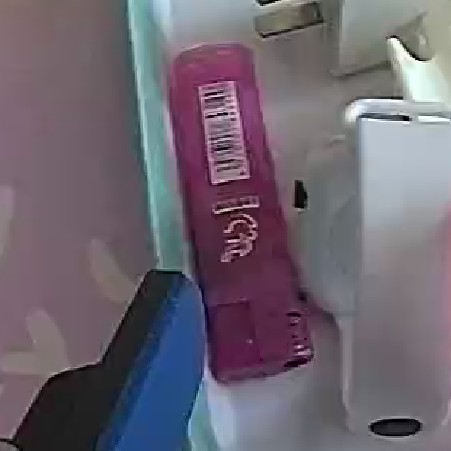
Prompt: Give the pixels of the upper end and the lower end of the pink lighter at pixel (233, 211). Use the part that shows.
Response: (204, 45) and (266, 376)

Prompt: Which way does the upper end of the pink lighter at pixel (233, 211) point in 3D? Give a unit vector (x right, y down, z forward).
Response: (-0.16, -0.90, 0.42)

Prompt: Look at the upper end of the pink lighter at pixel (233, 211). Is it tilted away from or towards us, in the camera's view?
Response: away from us

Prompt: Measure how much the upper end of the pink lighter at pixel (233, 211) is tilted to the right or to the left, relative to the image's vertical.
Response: to the left by 11 degrees

